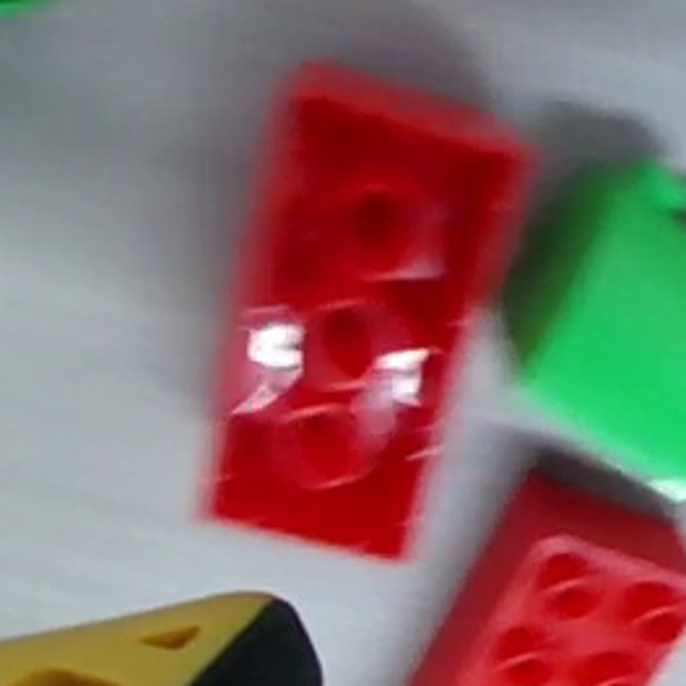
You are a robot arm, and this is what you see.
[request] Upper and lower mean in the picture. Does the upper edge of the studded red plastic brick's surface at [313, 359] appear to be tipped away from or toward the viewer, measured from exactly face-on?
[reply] toward the viewer
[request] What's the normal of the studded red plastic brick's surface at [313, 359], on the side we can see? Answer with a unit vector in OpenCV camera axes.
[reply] x=0.05, y=0.38, z=-0.92
